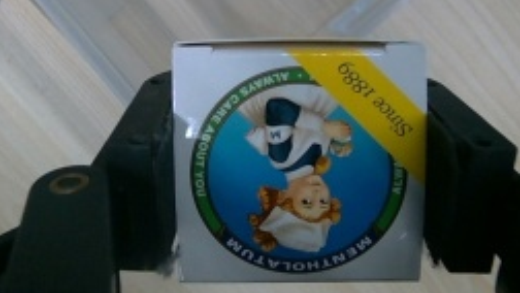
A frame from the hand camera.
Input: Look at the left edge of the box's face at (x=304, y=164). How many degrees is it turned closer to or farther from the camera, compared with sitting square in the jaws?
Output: farther from the camera by 1 degree
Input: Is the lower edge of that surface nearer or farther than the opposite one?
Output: farther
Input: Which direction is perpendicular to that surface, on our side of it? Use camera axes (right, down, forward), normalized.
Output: [0.01, 0.19, -0.98]
